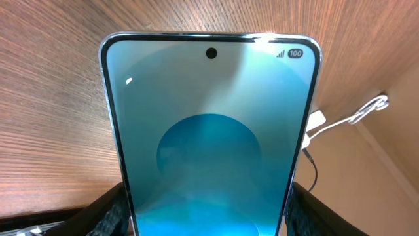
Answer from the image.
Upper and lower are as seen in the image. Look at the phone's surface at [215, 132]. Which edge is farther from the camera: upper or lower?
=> The lower edge
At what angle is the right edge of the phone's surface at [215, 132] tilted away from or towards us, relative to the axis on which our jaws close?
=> 0 deg
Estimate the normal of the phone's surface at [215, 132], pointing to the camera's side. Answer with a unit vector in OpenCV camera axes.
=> x=-0.01, y=0.40, z=-0.92
